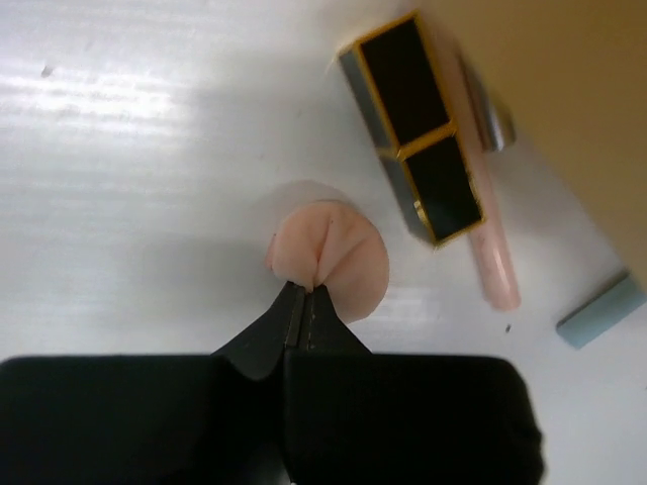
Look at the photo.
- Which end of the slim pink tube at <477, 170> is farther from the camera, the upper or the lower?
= Lower.
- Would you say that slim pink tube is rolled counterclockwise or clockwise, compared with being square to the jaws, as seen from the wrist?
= Counterclockwise.
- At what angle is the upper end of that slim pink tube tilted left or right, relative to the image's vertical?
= 12 degrees left.
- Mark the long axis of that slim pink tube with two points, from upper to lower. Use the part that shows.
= <444, 22> and <507, 310>
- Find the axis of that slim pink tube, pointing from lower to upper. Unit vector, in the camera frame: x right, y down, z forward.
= x=-0.34, y=-0.87, z=-0.35
